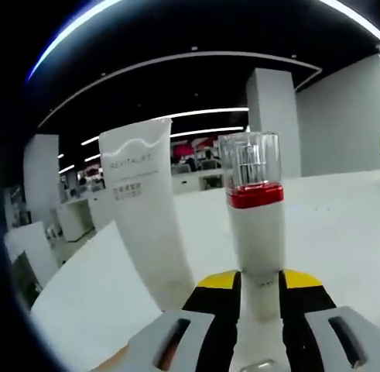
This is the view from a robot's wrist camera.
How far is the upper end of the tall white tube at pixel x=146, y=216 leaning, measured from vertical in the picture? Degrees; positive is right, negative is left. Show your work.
Ends: upper x=138, y=120; lower x=179, y=308
Result: -12
